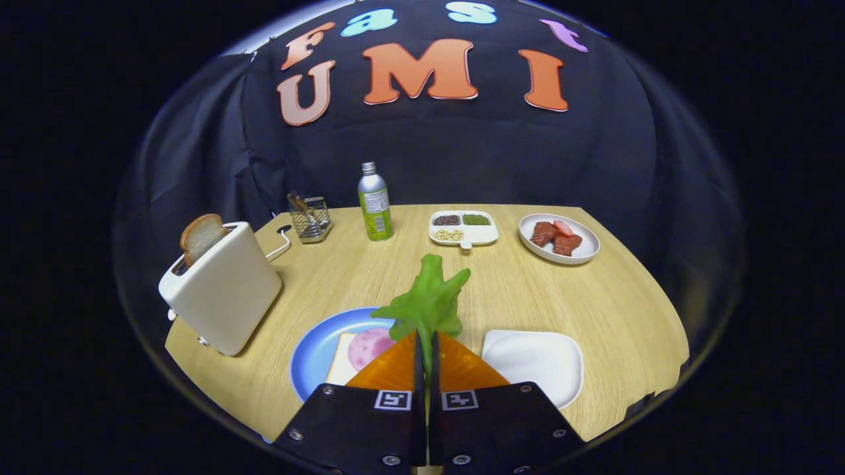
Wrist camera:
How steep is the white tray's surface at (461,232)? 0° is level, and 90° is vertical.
2°
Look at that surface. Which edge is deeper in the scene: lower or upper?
the upper edge
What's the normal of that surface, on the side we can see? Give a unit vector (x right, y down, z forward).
(-0.09, -0.84, -0.54)
